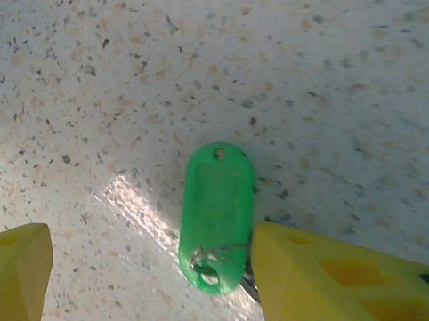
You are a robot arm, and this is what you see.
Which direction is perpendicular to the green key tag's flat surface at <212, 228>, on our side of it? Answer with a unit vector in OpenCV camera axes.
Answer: x=-0.21, y=0.07, z=-0.97
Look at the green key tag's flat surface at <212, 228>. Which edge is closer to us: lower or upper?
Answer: upper
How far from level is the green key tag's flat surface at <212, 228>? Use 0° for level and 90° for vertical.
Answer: 6°
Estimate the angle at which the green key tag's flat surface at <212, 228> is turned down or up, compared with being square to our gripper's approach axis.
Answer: 30° up
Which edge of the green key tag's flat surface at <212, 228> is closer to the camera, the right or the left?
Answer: right
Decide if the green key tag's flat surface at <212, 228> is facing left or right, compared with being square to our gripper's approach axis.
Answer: left
